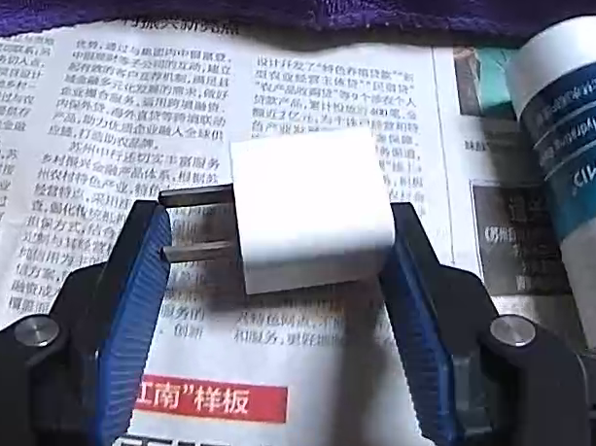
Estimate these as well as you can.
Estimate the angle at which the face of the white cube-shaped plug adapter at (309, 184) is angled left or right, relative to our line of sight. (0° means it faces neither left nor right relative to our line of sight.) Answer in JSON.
{"direction": "right", "degrees": 1}
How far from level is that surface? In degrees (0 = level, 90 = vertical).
7 deg
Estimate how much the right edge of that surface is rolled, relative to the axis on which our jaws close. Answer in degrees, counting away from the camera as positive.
-3
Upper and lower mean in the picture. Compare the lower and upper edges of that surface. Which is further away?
the upper edge
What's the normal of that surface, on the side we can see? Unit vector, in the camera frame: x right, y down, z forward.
(0.00, -0.33, -0.94)
